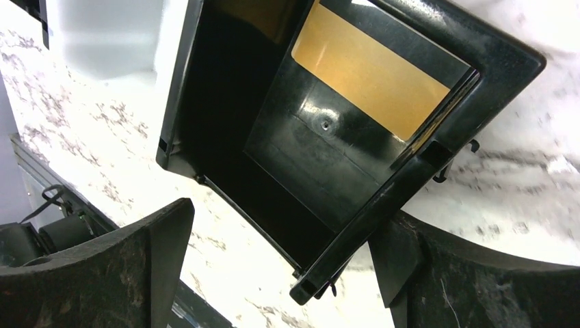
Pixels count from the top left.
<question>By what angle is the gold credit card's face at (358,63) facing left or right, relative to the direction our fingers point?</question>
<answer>Left by 37°.</answer>
